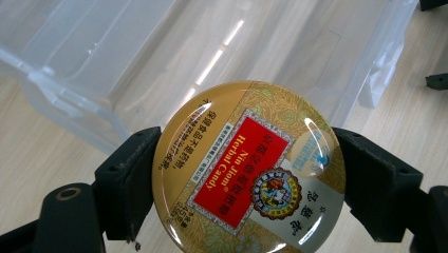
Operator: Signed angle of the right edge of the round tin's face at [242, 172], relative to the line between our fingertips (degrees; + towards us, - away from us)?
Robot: 0
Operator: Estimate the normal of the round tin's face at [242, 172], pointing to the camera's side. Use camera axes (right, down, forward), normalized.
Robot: [0.00, -0.11, -0.99]
